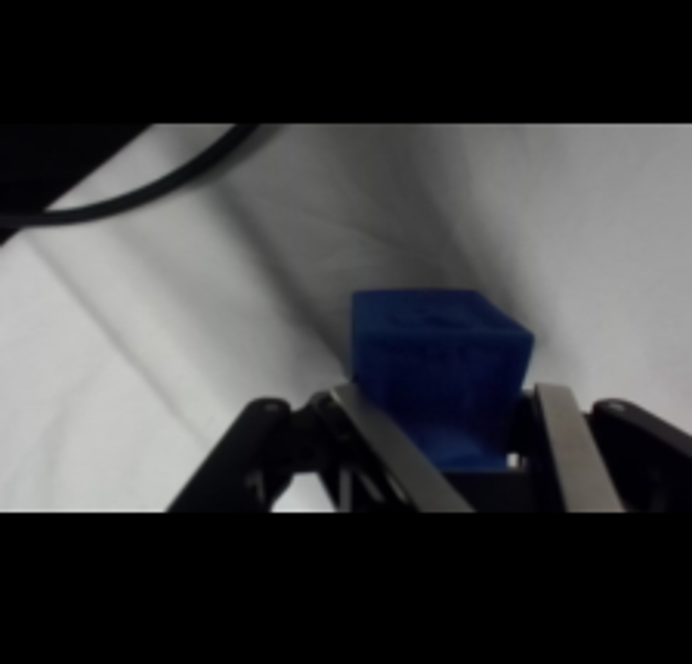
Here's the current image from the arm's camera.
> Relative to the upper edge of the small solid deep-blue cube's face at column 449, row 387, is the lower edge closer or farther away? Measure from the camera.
Farther away
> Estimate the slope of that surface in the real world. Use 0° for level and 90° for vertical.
5 degrees
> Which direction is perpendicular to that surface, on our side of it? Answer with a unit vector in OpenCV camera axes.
[0.00, 0.26, -0.97]
